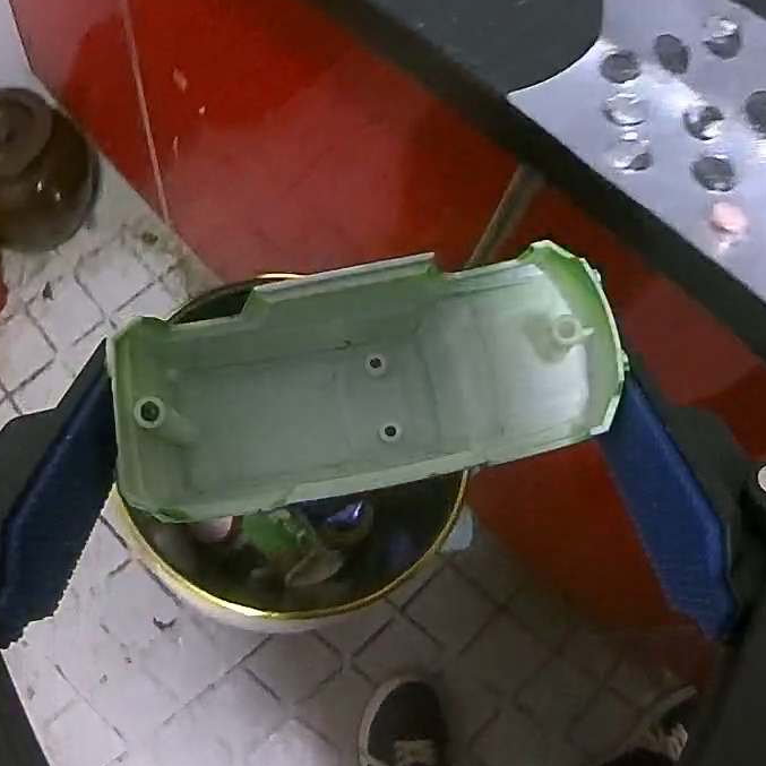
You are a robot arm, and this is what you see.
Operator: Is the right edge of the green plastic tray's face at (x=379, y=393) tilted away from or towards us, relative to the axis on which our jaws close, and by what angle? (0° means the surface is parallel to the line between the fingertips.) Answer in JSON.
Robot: {"direction": "towards", "degrees": 1}
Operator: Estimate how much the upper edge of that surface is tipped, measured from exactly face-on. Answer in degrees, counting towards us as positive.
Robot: -11
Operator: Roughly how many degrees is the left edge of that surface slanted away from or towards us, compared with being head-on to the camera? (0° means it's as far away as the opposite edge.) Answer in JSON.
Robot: {"direction": "towards", "degrees": 2}
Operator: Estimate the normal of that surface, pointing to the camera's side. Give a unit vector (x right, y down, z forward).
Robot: x=0.03, y=-0.21, z=-0.98
